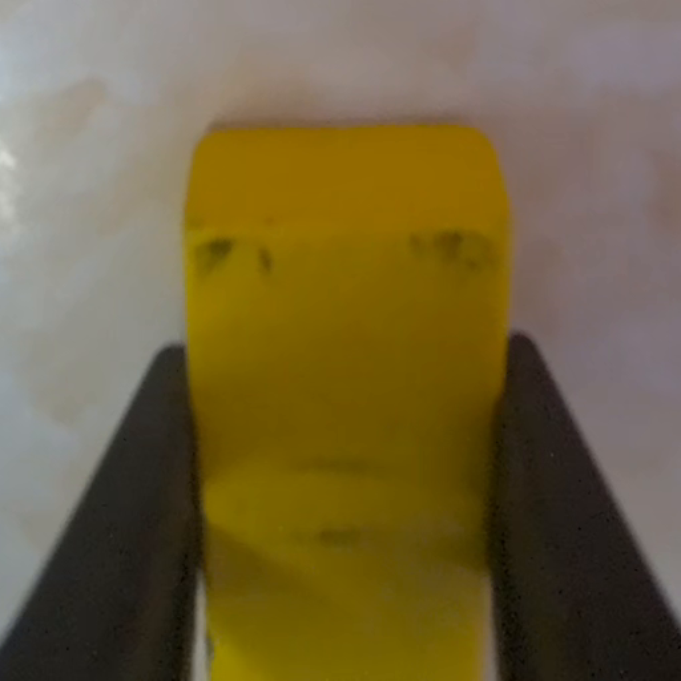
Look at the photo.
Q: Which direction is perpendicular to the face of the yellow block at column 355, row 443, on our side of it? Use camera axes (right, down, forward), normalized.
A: x=0.04, y=0.63, z=-0.78
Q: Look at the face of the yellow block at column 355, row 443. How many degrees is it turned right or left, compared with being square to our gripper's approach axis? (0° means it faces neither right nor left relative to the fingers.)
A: 1 deg right.
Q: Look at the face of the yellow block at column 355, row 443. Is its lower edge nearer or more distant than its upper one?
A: More distant.
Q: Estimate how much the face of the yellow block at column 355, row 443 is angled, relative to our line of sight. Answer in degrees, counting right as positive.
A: 4
